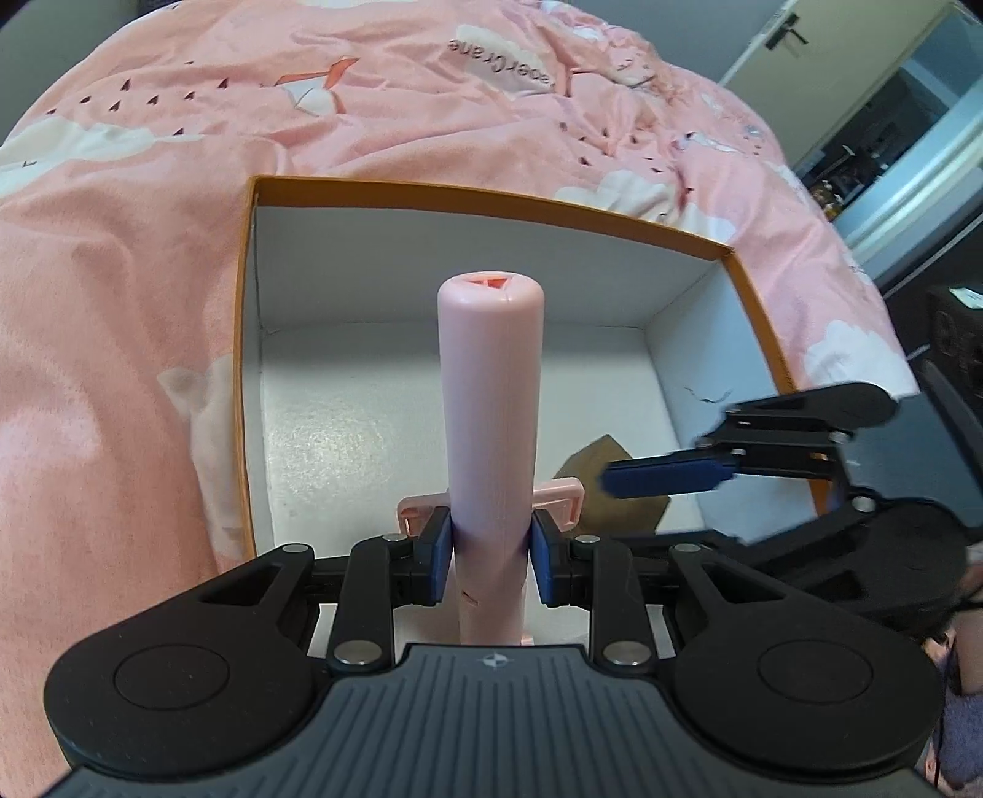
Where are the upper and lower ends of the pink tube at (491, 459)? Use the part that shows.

(489, 272) and (492, 645)

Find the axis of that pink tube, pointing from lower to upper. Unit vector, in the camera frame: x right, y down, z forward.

(-0.01, -0.96, -0.28)

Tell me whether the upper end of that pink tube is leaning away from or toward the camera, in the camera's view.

Toward.

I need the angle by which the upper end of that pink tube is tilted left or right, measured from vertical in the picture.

0 degrees.

